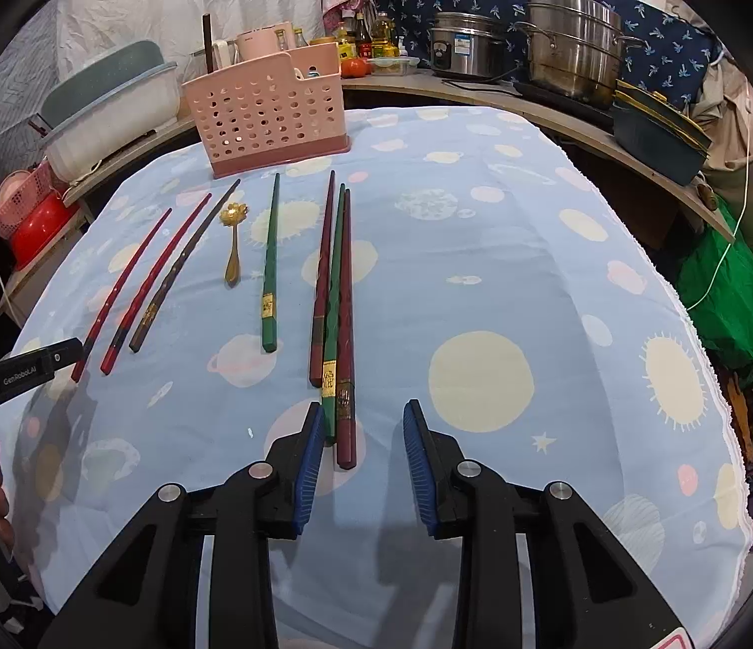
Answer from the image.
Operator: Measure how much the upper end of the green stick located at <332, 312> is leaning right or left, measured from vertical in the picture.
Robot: 3 deg right.
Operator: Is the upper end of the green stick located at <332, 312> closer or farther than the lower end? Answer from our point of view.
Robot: Farther.
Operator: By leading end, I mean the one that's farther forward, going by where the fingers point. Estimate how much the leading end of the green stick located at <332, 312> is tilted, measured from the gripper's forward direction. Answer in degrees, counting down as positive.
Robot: -37
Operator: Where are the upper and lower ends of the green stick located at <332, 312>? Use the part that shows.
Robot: <342, 183> and <327, 442>
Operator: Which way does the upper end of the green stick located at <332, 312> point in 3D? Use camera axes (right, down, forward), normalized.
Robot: [-0.05, -0.76, 0.64]
